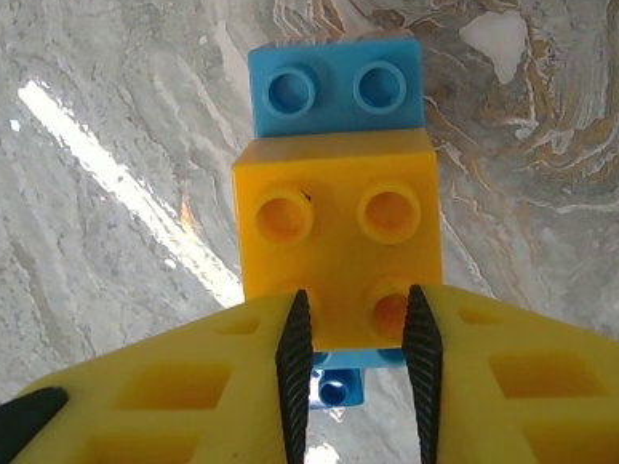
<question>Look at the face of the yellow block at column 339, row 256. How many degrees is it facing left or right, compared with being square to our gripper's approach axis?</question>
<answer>right by 1 degree</answer>
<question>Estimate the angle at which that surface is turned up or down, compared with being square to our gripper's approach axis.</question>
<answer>up by 20 degrees</answer>
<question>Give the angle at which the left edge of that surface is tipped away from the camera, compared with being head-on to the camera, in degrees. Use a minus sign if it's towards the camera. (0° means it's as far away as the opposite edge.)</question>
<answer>0</answer>
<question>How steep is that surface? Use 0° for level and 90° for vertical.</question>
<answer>4 degrees</answer>
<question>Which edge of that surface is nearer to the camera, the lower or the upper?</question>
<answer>upper</answer>
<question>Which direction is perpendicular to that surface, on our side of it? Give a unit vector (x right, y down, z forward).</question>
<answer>x=-0.05, y=0.32, z=-0.95</answer>
